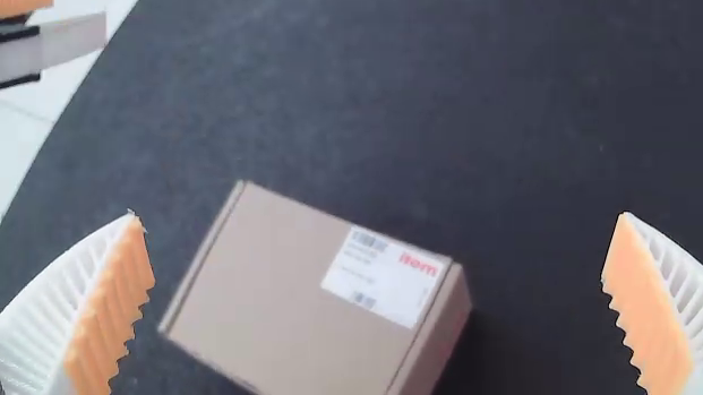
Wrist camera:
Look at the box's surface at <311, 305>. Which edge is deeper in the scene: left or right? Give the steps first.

Normal (right, down, forward): [-0.27, -0.43, -0.86]
Result: left

